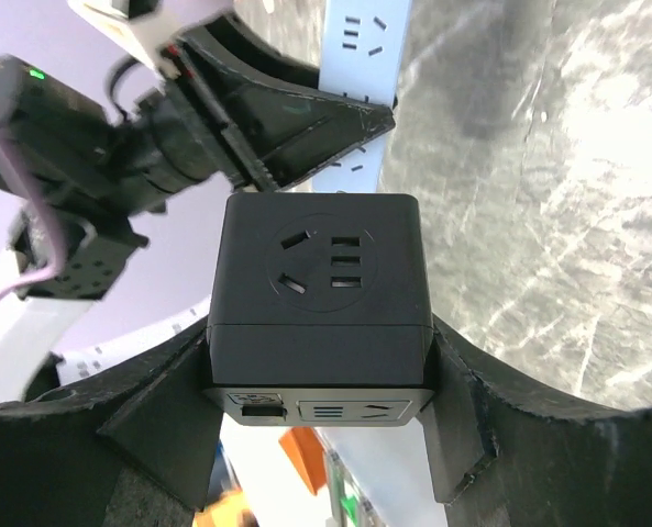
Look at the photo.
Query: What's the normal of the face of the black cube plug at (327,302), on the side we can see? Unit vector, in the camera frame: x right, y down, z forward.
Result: [0.00, -0.46, -0.89]
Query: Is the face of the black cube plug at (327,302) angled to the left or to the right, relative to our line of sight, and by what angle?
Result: 0 degrees.
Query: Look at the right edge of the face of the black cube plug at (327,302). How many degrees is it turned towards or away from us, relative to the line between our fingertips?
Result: 2 degrees away.
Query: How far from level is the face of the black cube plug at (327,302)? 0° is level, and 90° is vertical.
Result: 79 degrees.
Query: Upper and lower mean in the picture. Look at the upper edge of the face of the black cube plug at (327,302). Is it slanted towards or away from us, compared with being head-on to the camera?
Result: Away.
